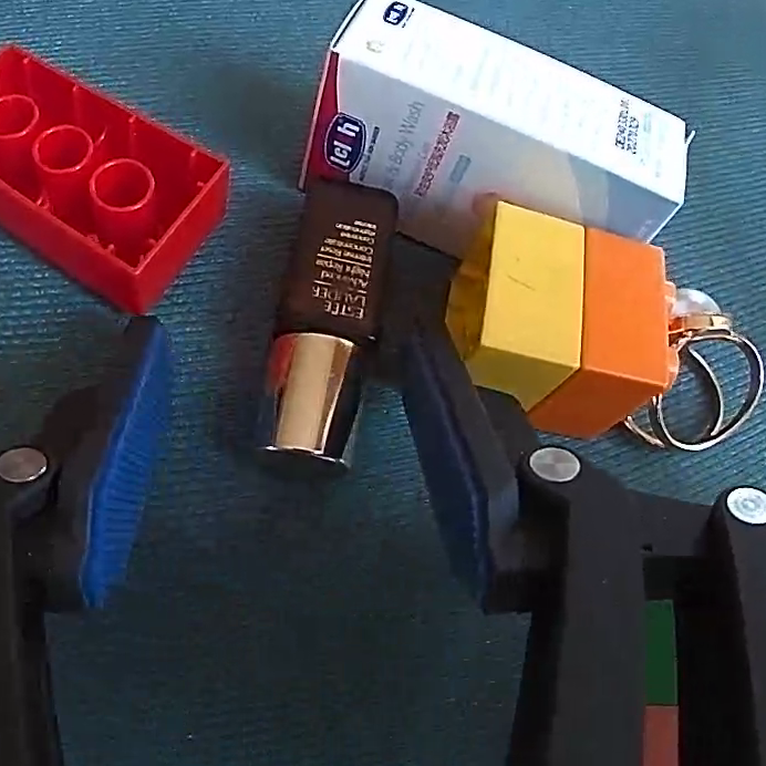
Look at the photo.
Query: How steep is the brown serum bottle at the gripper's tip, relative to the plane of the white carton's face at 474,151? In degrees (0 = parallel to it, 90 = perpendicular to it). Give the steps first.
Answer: Ends: upper 353,183; lower 301,468
Axis, lower to upper (right, down, forward): x=0.12, y=-0.93, z=0.36
Other normal: x=-0.31, y=0.83, z=-0.47
Result: 76 degrees
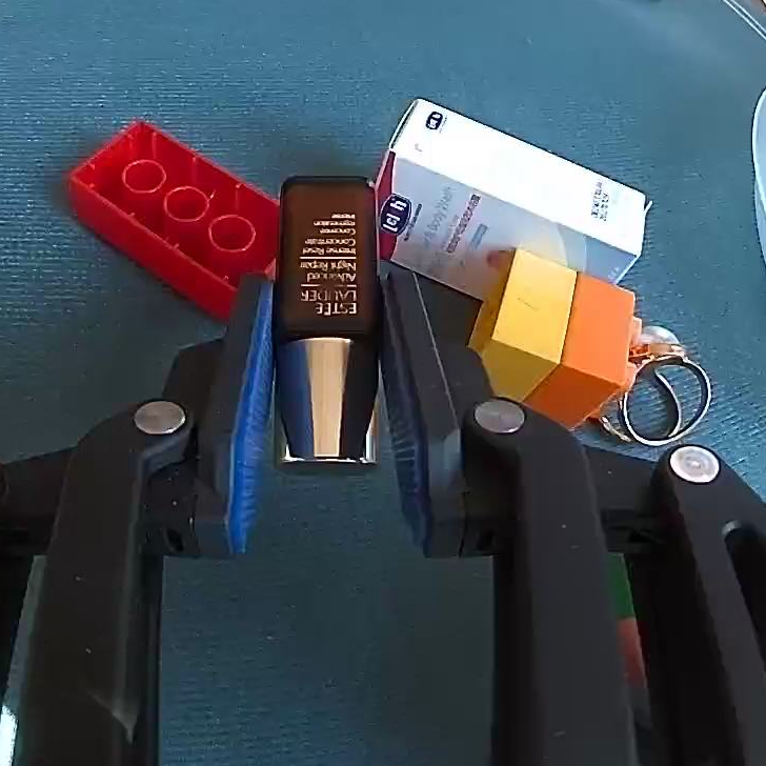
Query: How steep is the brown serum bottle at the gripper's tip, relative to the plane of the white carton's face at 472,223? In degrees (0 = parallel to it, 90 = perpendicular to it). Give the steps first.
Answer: Ends: upper 329,176; lower 324,471
Axis, lower to upper (right, down, forward): x=-0.02, y=-0.98, z=0.21
Other normal: x=-0.33, y=0.80, z=-0.50
Result: 62 degrees
